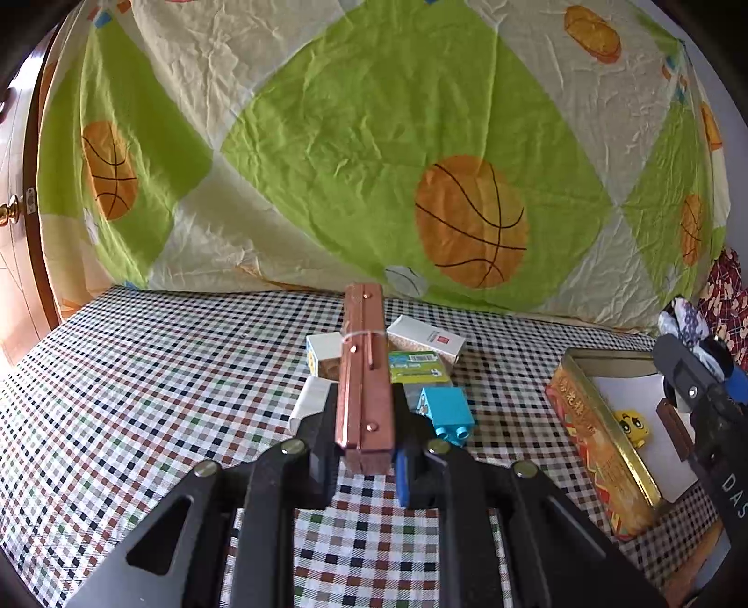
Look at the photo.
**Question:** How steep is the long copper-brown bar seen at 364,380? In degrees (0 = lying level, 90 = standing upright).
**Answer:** 17 degrees

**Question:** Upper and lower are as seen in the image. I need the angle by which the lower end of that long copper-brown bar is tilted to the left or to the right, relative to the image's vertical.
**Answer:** 2 degrees right

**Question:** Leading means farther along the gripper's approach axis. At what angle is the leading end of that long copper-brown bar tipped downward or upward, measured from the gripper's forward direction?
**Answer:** 32 degrees up

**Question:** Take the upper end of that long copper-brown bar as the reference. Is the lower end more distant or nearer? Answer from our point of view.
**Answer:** Nearer

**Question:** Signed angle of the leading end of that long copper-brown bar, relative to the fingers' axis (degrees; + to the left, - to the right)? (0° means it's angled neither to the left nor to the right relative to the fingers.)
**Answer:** 1

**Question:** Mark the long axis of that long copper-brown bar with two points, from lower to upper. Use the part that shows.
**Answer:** 366,475 and 361,284

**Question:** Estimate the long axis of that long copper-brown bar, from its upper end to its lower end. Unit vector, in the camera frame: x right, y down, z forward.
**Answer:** (0.05, 0.70, -0.72)

